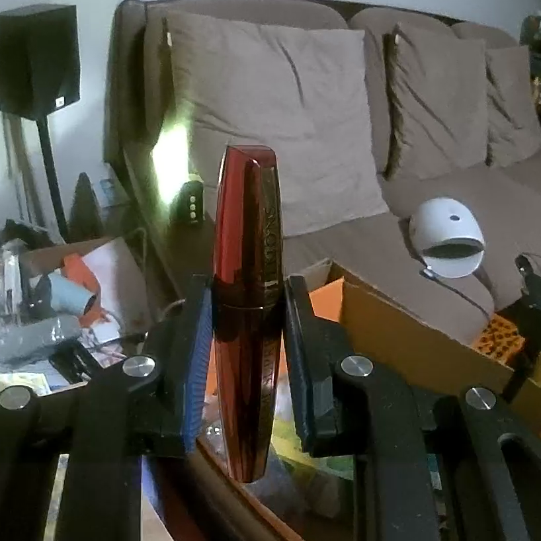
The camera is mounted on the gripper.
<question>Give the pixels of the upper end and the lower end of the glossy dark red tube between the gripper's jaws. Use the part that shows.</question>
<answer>x=248, y=145 and x=247, y=482</answer>
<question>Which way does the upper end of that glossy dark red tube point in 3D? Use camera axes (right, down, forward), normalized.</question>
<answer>(0.02, -0.92, -0.38)</answer>
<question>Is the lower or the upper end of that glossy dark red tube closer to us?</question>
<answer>Upper</answer>
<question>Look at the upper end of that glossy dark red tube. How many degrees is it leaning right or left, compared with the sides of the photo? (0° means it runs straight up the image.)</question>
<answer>0°</answer>
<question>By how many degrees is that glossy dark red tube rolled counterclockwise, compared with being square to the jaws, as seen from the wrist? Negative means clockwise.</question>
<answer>1</answer>
